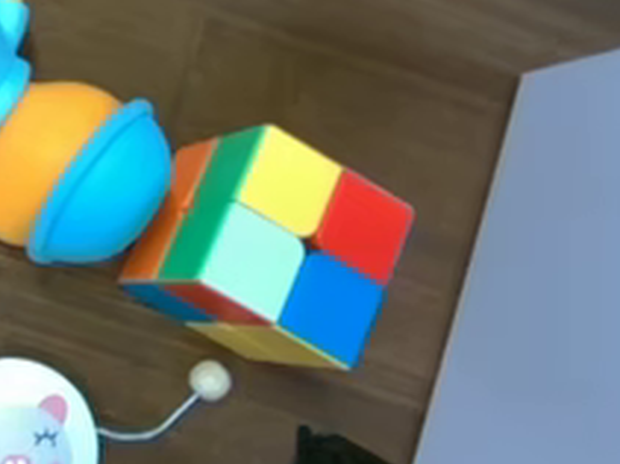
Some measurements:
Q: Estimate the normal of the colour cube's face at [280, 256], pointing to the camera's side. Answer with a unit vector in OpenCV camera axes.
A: [0.56, -0.07, -0.82]
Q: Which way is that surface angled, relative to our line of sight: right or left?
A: right
